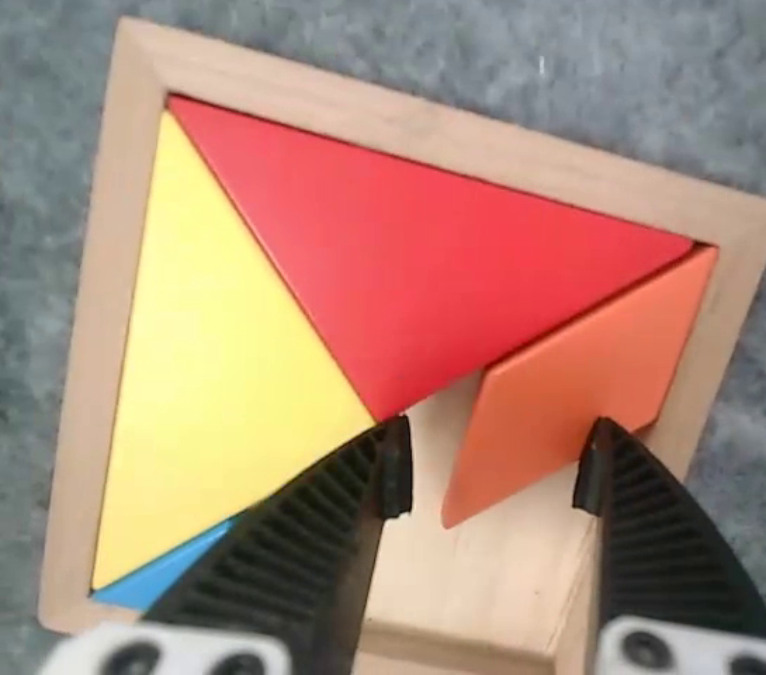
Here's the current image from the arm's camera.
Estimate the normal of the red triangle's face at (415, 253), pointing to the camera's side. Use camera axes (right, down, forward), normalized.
[-0.10, 0.22, -0.97]
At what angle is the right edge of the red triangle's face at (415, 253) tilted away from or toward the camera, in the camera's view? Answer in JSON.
{"direction": "toward", "degrees": 3}
